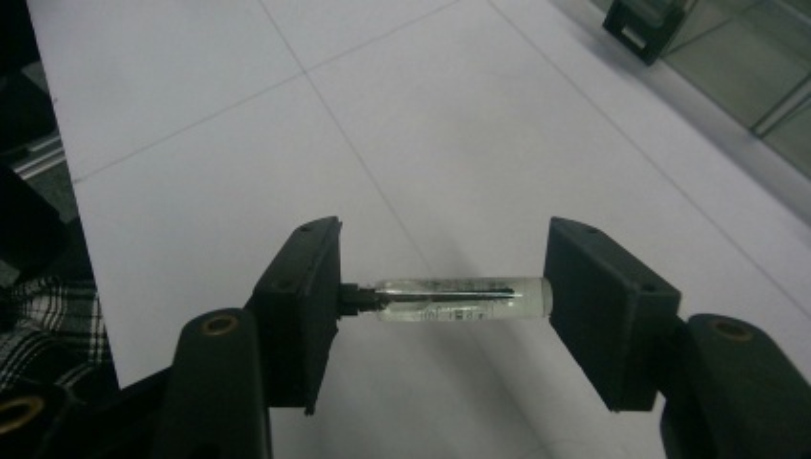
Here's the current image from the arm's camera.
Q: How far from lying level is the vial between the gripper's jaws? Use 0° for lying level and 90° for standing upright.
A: 3 deg
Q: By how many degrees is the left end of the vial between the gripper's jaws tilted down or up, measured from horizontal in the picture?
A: Down by 2 deg
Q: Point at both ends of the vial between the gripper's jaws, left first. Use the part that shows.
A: (375, 303) and (552, 296)
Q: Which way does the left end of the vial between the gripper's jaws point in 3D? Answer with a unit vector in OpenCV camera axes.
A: (-1.00, 0.04, 0.01)
